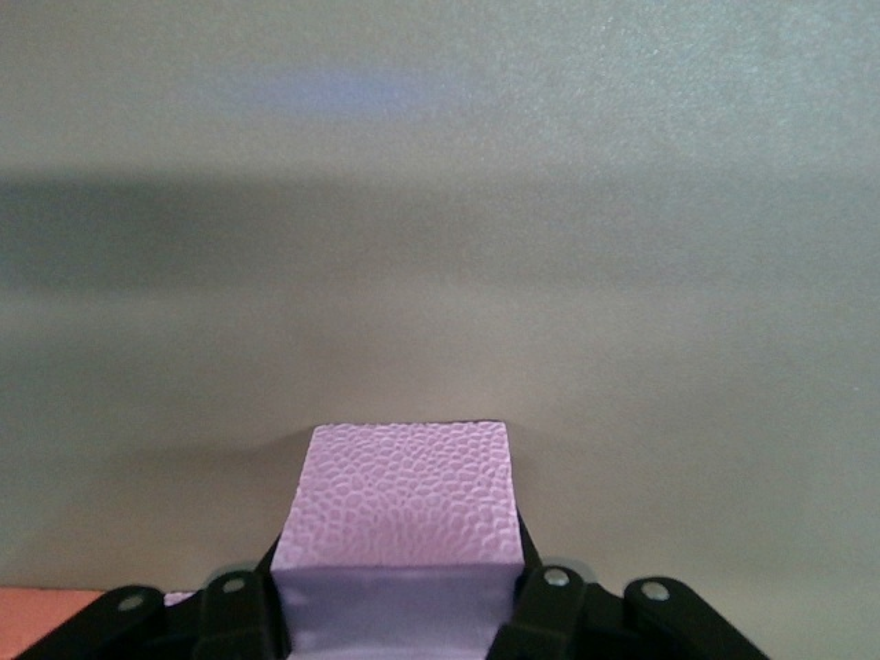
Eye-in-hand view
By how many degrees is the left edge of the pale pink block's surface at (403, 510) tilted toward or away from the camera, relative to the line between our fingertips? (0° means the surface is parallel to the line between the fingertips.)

1 deg toward the camera

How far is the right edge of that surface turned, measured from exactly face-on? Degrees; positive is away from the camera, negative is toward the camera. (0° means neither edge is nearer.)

-3

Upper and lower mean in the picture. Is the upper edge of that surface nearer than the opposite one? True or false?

false

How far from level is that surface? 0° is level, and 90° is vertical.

86 deg

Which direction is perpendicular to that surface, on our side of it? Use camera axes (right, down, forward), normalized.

x=0.00, y=-0.91, z=-0.40

